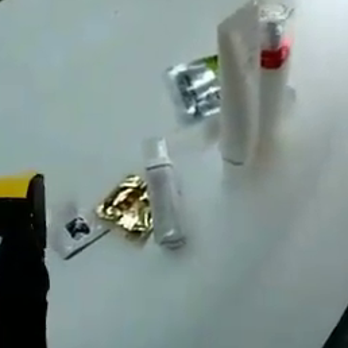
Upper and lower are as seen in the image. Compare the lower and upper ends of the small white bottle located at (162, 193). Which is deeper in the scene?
the upper end
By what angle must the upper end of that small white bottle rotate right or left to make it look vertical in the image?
turn it right by 9°
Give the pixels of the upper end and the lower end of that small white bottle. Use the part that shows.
(154, 138) and (172, 248)
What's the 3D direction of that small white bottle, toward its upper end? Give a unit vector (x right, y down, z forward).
(-0.14, -0.83, 0.55)
